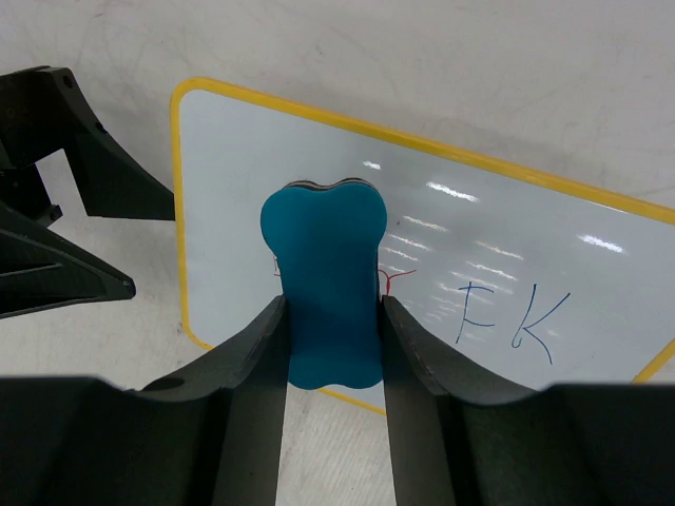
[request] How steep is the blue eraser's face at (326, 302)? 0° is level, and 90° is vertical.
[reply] 26°
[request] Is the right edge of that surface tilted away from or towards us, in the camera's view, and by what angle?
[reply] 4° towards
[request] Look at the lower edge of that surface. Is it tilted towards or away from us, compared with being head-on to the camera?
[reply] away
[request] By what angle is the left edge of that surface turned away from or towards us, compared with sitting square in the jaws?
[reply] 2° away
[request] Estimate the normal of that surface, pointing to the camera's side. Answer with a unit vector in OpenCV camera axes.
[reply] x=-0.04, y=0.33, z=-0.94
